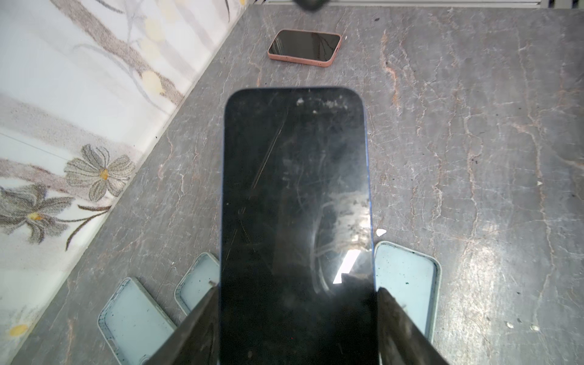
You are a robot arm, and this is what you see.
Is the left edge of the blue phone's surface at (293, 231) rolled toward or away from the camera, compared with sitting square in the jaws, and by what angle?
away by 1 degree
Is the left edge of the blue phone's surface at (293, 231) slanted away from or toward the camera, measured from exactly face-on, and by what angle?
away by 2 degrees
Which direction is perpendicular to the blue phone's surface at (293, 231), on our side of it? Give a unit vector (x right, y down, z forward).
x=-0.04, y=-0.16, z=-0.99
